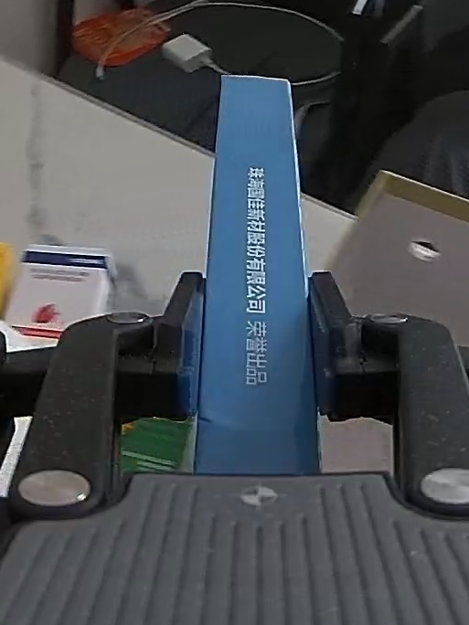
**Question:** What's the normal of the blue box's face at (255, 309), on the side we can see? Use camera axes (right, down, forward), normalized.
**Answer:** [-0.02, -0.58, -0.81]

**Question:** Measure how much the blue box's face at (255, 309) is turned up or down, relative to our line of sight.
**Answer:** up by 36°

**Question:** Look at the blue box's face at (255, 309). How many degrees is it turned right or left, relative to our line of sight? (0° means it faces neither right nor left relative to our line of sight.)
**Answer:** 0°

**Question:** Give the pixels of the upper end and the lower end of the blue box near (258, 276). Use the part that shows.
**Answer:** (259, 76) and (256, 475)

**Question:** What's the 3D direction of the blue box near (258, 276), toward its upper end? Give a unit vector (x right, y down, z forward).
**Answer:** [0.03, -0.81, 0.58]

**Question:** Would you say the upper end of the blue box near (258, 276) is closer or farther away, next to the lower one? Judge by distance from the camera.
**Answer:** farther away

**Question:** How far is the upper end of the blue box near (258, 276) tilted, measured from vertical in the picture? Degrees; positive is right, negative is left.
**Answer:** 0

